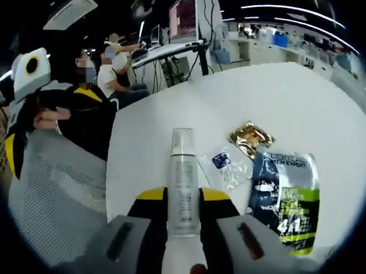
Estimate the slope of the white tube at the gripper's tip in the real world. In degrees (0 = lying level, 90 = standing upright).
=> 5 degrees
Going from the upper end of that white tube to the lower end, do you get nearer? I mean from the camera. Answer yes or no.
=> yes
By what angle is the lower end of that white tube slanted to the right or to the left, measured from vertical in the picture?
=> 0 degrees
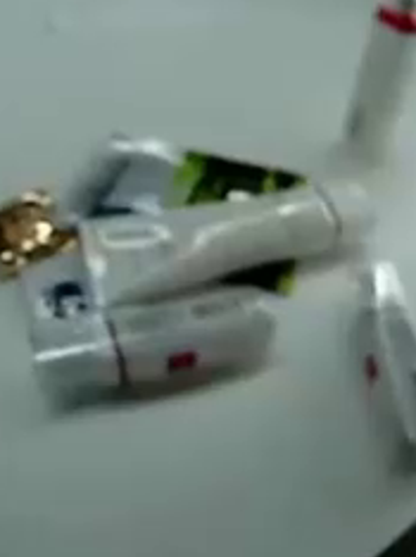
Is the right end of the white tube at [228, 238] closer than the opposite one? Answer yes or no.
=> no
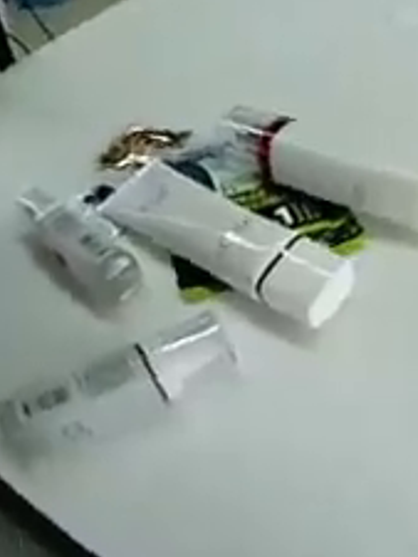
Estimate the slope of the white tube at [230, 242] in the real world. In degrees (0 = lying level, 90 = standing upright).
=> 5 degrees
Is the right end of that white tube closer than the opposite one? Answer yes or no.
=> yes
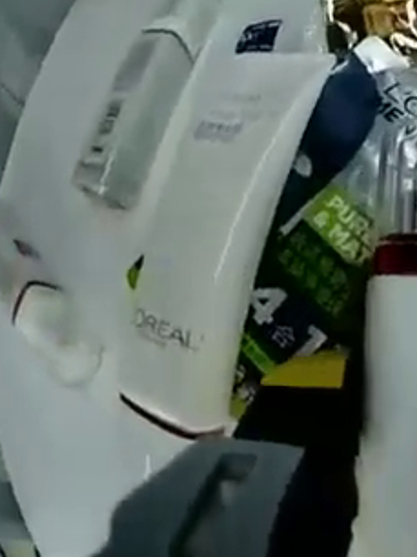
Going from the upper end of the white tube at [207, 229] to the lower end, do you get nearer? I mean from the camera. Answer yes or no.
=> yes
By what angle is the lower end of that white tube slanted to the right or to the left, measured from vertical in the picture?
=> 17 degrees left
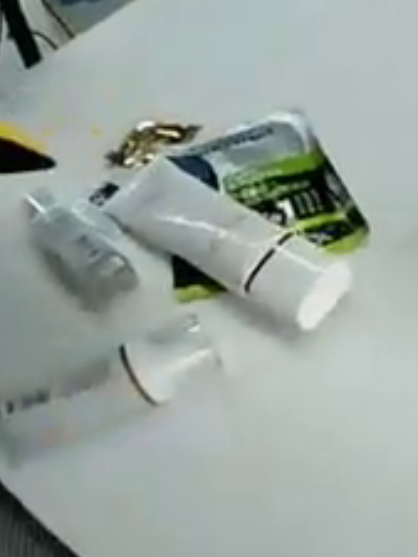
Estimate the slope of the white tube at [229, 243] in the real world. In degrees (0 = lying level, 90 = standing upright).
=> 5 degrees
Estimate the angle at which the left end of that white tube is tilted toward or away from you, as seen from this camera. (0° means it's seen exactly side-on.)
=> 48 degrees away
